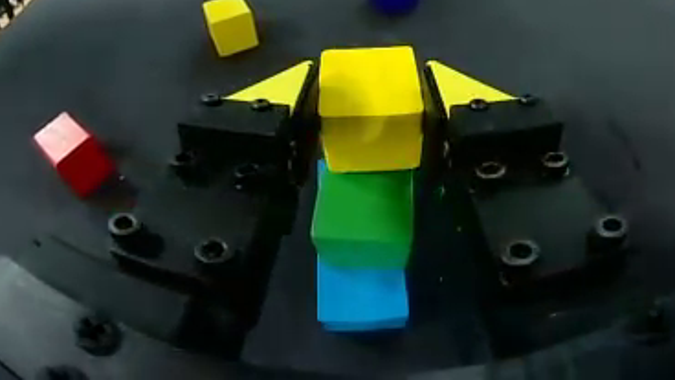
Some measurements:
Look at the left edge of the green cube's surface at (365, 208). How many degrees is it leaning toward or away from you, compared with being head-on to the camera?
Away by 3 deg
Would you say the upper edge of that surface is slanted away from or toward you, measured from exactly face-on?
Away
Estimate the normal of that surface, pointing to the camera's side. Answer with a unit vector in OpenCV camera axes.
(-0.09, -0.50, -0.86)
